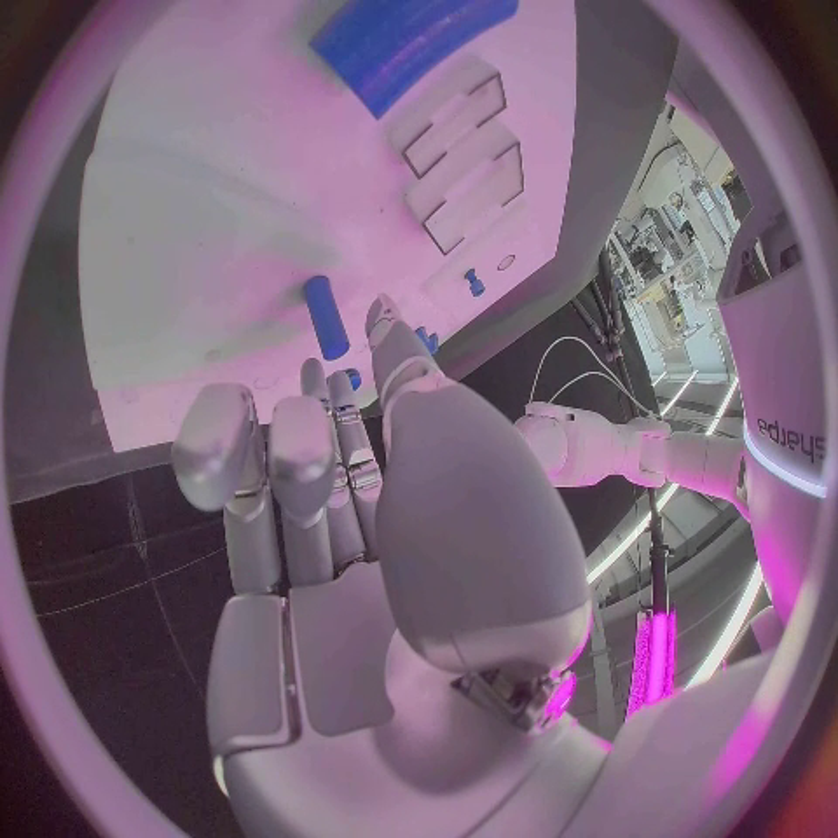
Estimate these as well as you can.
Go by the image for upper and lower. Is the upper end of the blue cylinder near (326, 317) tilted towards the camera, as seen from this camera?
No.
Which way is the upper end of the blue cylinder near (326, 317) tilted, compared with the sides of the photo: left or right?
Left.
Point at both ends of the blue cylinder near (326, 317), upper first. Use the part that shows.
(313, 277) and (339, 357)
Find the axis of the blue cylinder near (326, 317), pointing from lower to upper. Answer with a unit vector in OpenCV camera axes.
[-0.44, -0.89, 0.12]
